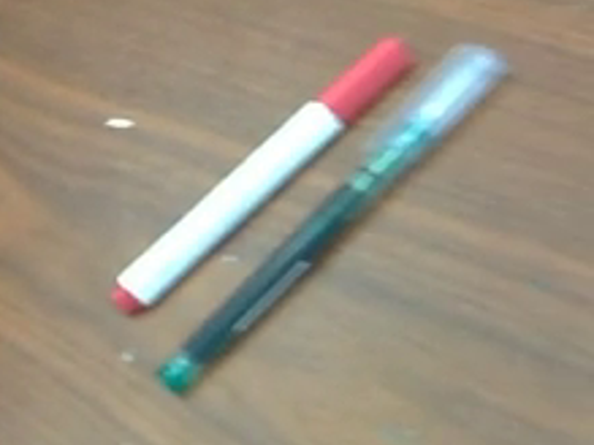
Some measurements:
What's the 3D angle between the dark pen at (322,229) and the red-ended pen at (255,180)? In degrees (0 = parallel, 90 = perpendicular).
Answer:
5 degrees
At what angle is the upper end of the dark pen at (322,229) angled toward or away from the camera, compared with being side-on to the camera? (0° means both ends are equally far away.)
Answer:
6 degrees away
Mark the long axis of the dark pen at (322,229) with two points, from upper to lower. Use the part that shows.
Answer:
(492,51) and (169,388)
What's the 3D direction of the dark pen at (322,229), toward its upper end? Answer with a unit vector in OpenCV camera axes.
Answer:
(0.65, -0.75, 0.09)
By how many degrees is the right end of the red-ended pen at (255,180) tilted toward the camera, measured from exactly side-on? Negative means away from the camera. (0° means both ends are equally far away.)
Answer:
-4
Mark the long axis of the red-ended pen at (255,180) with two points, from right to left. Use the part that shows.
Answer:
(405,43) and (118,305)
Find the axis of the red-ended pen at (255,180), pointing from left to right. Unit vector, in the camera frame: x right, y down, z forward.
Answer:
(0.71, -0.70, 0.07)
